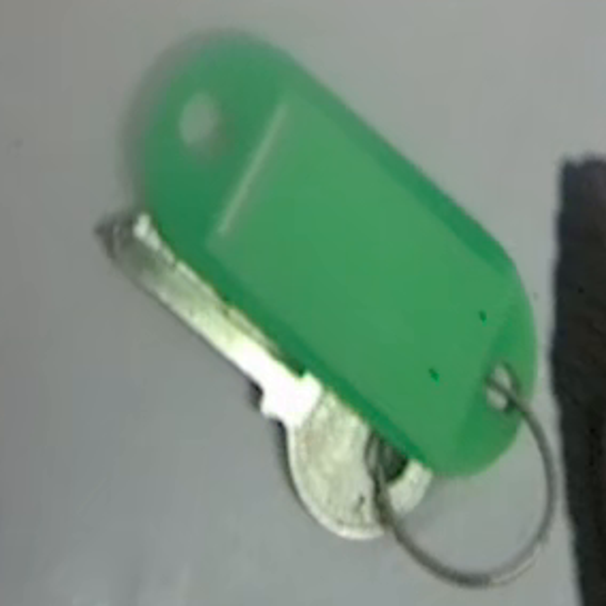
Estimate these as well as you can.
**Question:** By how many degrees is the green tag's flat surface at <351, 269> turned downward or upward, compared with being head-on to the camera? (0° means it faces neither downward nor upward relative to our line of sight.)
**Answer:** 1 deg down

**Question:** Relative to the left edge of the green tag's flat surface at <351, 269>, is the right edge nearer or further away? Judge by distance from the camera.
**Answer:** further away

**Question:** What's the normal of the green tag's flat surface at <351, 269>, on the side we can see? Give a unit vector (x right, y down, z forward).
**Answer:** (0.41, 0.03, -0.91)

